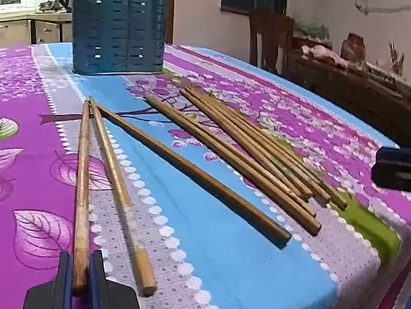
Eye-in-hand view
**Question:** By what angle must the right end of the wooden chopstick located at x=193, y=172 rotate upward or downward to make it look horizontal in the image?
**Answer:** turn it upward by 35 deg

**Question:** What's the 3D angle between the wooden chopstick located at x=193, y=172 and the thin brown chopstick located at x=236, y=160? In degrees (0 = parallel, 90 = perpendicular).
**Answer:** 11 deg

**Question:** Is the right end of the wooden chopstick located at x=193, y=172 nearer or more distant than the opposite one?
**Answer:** nearer

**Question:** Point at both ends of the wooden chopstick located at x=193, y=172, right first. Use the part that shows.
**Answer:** x=286, y=243 and x=95, y=107

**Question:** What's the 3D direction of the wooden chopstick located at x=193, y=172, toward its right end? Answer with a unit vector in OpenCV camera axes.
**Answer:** [0.72, 0.44, -0.54]

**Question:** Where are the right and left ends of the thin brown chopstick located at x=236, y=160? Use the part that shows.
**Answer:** x=318, y=232 and x=146, y=95

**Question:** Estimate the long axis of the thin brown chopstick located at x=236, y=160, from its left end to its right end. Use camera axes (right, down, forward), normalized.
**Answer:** [0.58, 0.46, -0.67]

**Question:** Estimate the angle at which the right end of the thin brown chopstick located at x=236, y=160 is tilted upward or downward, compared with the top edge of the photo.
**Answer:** downward by 38 deg

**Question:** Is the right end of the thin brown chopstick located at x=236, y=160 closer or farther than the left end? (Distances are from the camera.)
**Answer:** closer

